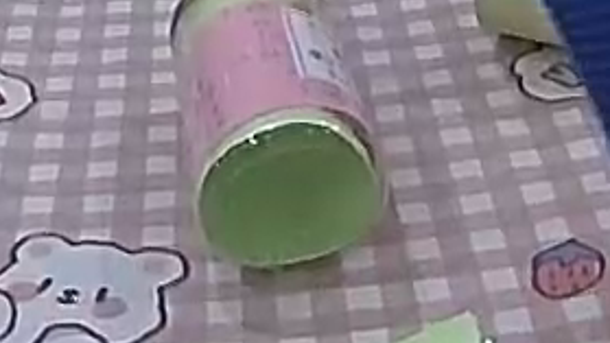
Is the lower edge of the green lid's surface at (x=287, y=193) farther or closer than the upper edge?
Farther.
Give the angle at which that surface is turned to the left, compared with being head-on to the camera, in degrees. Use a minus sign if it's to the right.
-9
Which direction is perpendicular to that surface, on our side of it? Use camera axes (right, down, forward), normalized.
[0.15, 0.50, -0.85]
